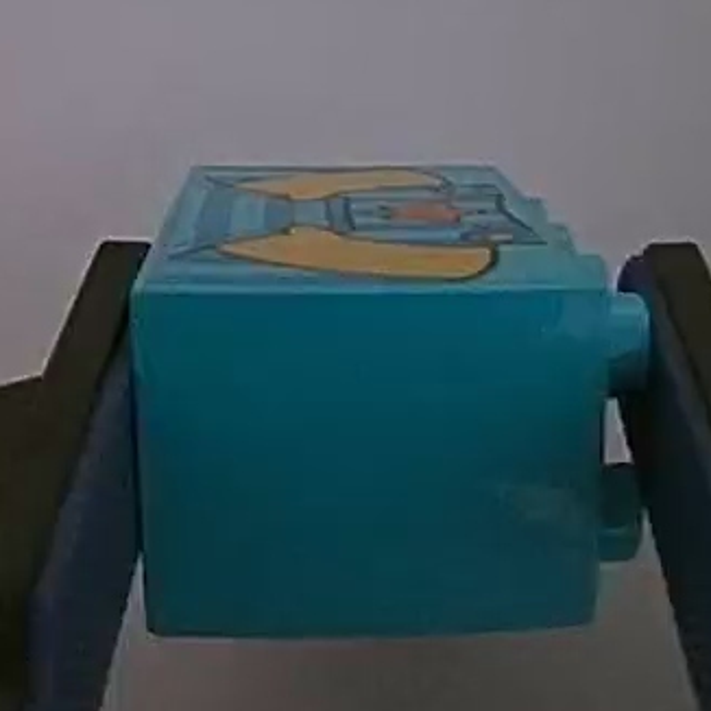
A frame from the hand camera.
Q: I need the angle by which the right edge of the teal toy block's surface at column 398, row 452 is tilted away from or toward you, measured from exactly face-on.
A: away from me by 1°
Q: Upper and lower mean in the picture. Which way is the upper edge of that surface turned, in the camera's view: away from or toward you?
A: toward me
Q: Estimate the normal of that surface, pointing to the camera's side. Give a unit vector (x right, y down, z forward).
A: [-0.01, 0.30, -0.95]
